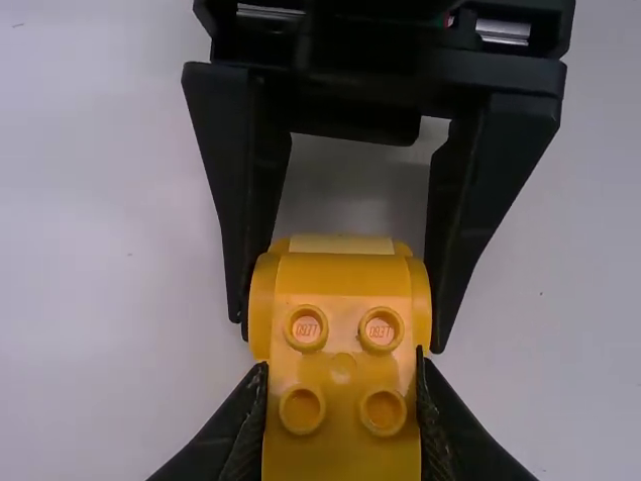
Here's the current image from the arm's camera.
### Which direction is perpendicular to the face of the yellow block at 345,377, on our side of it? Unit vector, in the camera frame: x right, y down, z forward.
x=-0.04, y=-0.40, z=-0.91

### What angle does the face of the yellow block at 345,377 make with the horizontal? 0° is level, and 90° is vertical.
2 degrees

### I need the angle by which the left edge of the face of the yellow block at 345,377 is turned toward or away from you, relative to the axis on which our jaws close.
away by 1 degree

